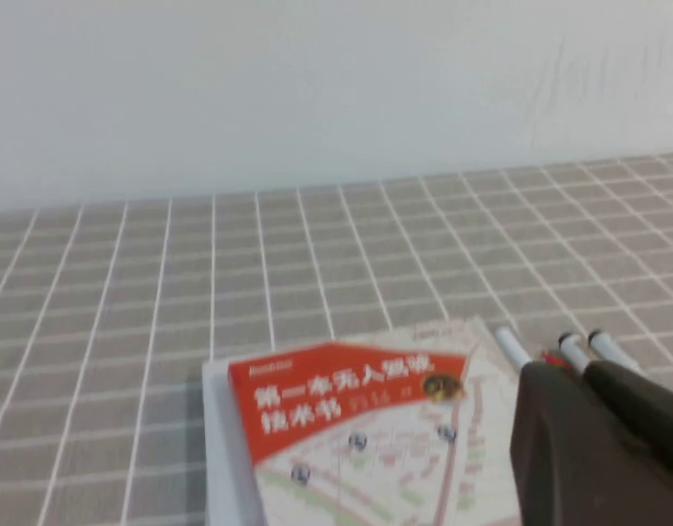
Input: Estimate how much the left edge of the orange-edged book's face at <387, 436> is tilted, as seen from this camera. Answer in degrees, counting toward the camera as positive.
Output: 0
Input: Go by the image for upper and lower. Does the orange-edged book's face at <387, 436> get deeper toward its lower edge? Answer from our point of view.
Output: nope
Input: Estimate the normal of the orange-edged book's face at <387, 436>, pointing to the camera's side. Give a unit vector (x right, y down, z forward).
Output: x=-0.05, y=-0.85, z=-0.52
